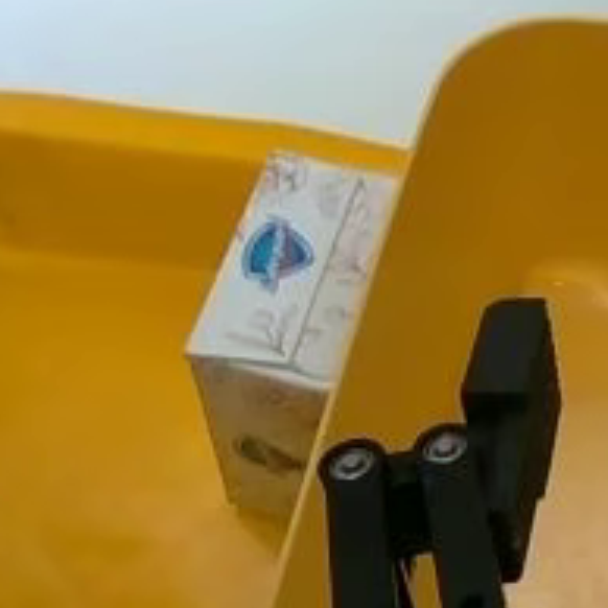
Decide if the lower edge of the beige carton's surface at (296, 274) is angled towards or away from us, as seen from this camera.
Towards
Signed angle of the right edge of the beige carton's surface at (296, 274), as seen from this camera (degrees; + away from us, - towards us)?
-6
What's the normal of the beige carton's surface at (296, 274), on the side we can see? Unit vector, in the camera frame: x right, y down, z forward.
[-0.08, -0.45, -0.89]
